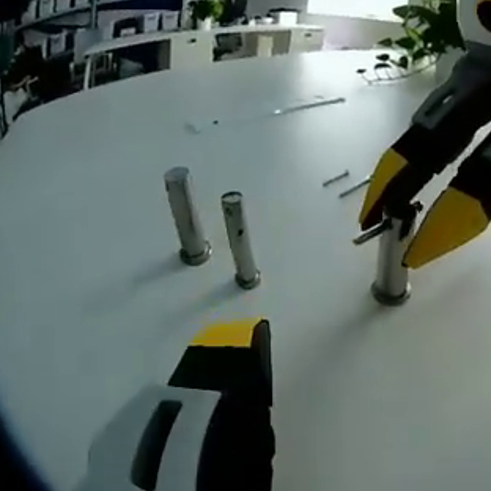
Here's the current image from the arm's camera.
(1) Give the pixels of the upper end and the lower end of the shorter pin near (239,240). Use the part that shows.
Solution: (229,192) and (251,288)
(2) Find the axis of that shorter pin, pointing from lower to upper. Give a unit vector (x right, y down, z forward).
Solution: (-0.17, -0.77, -0.62)
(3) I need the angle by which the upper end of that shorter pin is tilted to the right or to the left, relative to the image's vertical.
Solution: 13 deg left
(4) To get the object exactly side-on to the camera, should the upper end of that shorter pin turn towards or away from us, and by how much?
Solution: Turn it 38 deg away from us
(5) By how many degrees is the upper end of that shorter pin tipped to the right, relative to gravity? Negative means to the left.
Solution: -1
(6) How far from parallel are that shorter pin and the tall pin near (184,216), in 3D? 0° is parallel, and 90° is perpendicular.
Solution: 0 deg
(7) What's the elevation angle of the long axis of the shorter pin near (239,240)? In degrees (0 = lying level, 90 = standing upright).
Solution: 89 deg
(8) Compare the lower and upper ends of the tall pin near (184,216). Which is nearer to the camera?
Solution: Upper
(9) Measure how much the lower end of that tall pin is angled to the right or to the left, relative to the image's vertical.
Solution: 15 deg right
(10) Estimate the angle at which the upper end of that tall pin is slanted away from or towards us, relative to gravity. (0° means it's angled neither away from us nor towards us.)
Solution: 0 deg
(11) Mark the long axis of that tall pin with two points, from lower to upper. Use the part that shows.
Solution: (199,265) and (173,167)
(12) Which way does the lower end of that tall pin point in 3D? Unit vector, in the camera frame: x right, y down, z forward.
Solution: (0.17, 0.77, 0.62)
